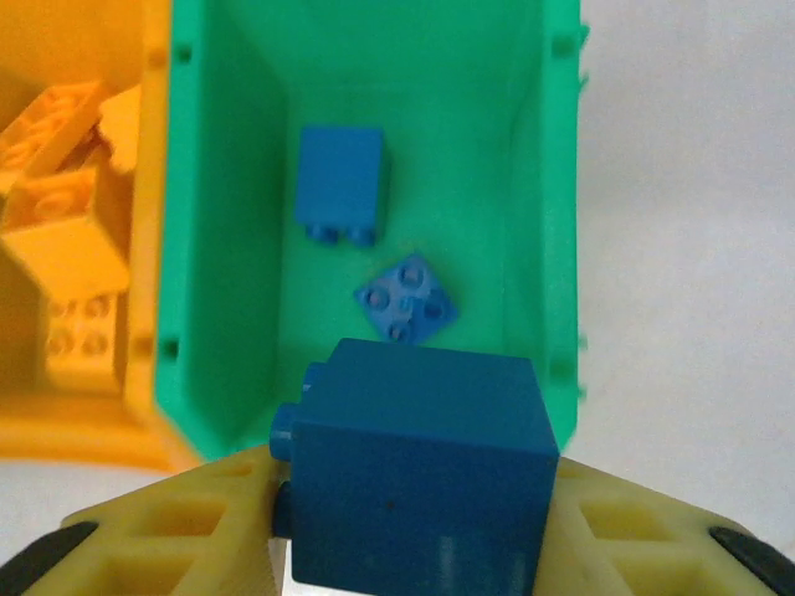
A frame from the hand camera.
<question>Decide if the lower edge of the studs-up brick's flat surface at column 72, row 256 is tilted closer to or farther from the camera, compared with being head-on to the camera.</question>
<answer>farther from the camera</answer>
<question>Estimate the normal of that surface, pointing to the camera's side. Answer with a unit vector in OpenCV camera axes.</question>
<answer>(0.28, 0.74, -0.61)</answer>
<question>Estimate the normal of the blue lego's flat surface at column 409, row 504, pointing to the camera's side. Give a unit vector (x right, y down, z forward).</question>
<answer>(-0.10, 0.30, -0.95)</answer>
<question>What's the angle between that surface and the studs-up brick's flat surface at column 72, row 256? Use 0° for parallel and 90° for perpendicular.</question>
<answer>39°</answer>
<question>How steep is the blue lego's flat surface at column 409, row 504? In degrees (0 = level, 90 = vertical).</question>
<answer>18°</answer>
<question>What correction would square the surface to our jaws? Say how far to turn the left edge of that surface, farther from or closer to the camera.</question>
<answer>turn it closer to the camera by 5°</answer>
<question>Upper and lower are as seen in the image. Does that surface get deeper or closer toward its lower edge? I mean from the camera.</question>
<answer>deeper</answer>
